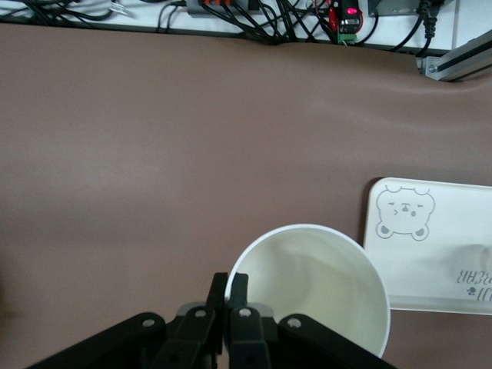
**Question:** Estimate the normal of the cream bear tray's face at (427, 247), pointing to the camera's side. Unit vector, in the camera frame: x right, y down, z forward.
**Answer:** (0.06, 0.04, -1.00)

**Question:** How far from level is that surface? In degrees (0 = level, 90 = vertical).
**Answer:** 1 deg

